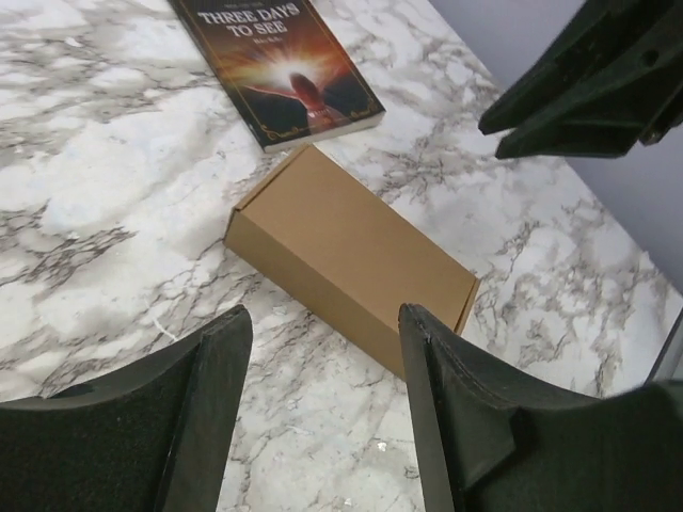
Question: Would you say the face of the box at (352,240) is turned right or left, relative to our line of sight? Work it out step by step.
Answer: Normal (right, down, forward): x=0.39, y=-0.44, z=-0.81
Result: Right.

